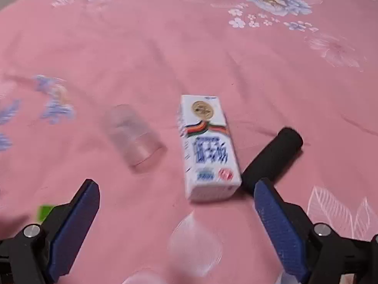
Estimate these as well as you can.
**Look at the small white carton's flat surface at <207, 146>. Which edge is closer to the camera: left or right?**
left

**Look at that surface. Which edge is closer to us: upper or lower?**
lower

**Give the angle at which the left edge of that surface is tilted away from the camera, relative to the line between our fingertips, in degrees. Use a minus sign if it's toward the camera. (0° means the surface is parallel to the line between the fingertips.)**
-4

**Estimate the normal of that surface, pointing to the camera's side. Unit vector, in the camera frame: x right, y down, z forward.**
x=0.12, y=-0.59, z=-0.80

